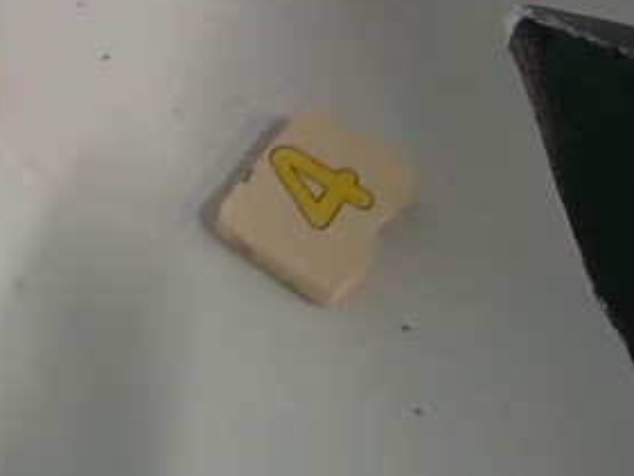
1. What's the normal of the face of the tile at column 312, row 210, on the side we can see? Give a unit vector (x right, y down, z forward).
(0.21, -0.54, -0.81)
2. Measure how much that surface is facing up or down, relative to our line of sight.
35° up
